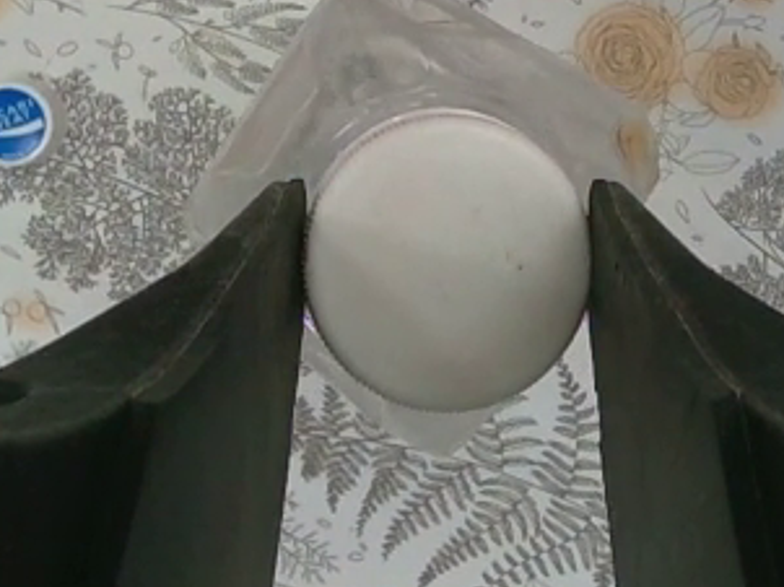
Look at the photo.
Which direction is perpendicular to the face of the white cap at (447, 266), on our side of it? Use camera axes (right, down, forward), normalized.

x=0.01, y=0.17, z=-0.99

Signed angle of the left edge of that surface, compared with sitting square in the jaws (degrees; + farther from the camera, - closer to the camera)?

-5

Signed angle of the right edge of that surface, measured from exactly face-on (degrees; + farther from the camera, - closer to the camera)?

4

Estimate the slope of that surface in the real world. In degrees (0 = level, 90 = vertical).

2 degrees

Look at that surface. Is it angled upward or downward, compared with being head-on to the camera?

downward

